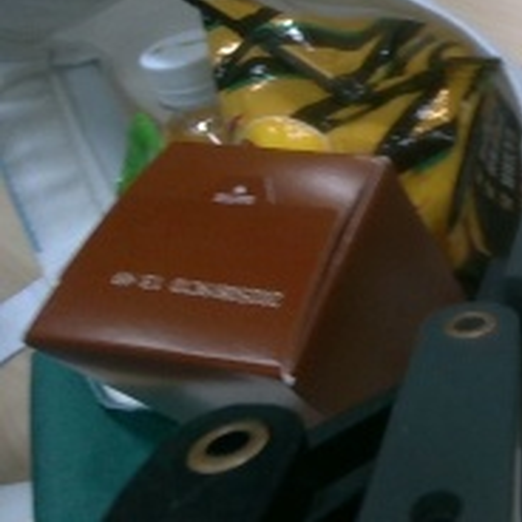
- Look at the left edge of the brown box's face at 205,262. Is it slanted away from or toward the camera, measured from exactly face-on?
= away
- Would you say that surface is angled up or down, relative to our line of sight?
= up
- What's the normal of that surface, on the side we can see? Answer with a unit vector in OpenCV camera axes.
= (-0.46, -0.52, -0.72)
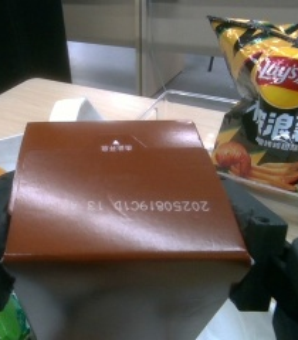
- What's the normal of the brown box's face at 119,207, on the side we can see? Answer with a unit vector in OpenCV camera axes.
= (0.14, -0.71, -0.69)
